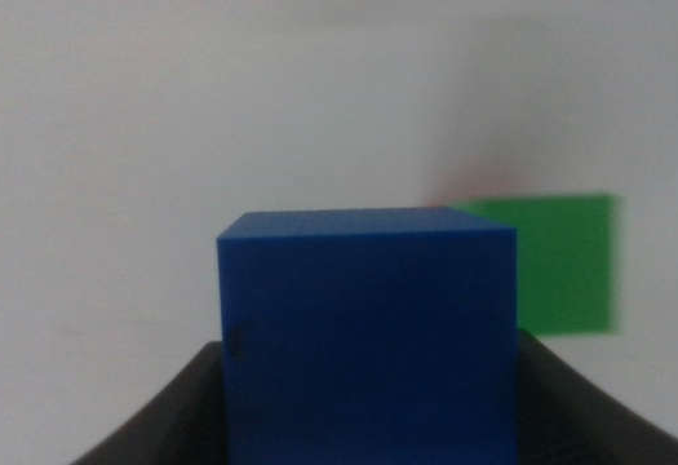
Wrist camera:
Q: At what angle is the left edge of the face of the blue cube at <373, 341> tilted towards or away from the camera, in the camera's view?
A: 5° towards the camera
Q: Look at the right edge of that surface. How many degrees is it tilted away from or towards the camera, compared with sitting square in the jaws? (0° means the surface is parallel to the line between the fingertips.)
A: 4° away from the camera
